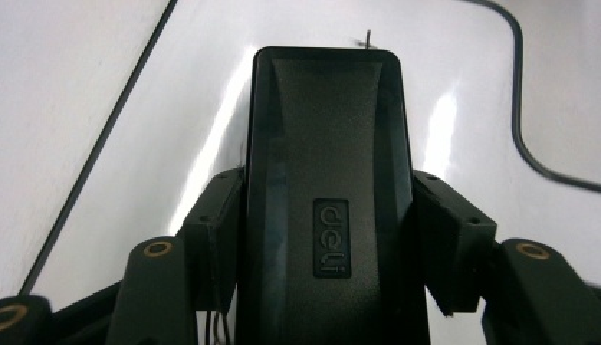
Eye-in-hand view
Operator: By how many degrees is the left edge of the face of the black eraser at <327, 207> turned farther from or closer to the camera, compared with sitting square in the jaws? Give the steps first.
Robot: Normal (right, down, forward): [0.05, -0.31, -0.95]
Line between the fingertips: [1.00, 0.00, 0.01]
Result: closer by 2 degrees
